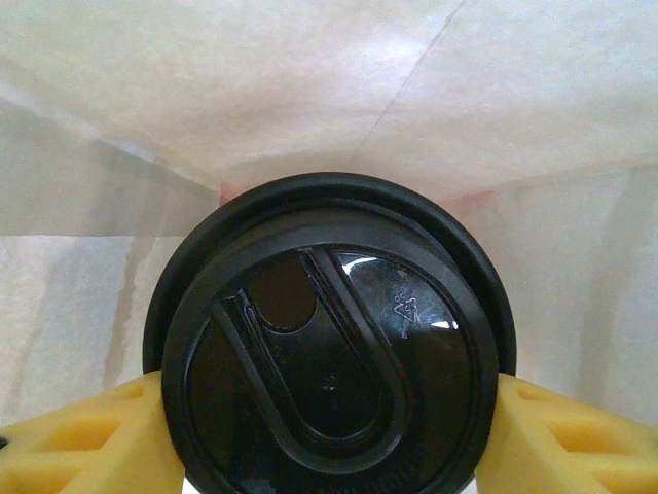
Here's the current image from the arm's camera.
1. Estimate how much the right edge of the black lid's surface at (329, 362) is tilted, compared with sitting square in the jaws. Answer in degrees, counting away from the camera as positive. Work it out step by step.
Normal (right, down, forward): (0.02, 0.10, -0.99)
Line between the fingertips: (1.00, -0.02, -0.01)
Result: 2
